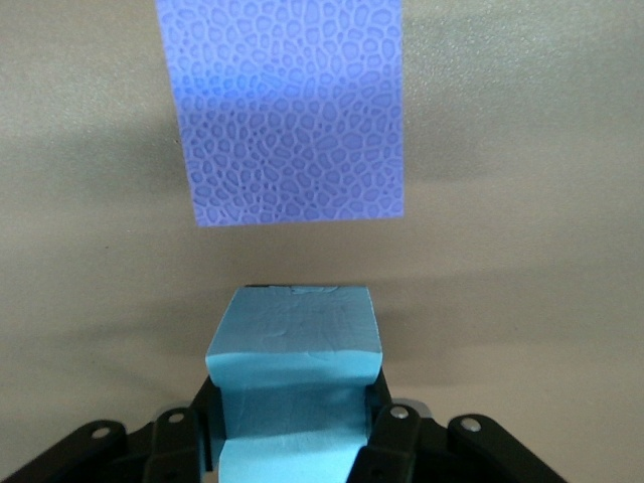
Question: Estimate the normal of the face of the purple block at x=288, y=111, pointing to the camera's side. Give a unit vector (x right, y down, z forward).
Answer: [-0.06, 0.34, -0.94]

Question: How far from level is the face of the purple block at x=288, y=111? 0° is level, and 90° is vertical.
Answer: 0 deg

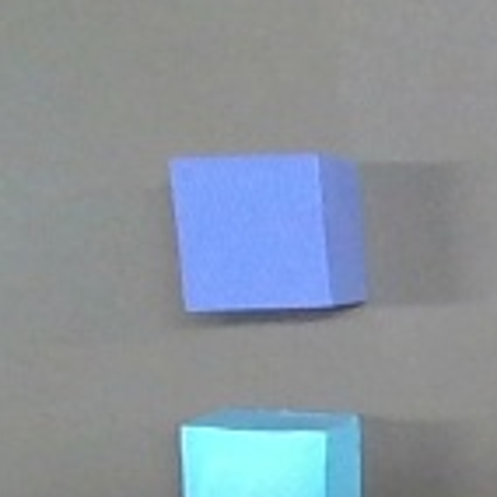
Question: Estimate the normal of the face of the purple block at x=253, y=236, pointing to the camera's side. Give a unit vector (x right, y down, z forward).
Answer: [-0.31, 0.04, -0.95]

